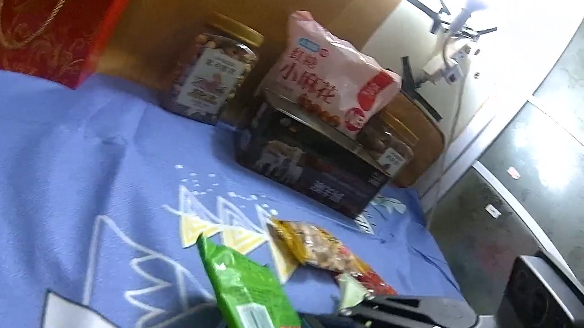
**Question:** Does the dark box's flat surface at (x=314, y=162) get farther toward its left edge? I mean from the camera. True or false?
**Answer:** false

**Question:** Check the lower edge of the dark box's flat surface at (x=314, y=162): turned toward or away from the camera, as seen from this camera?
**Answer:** away

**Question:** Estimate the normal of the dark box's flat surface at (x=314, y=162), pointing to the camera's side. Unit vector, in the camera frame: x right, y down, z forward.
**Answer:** x=0.20, y=0.42, z=-0.88

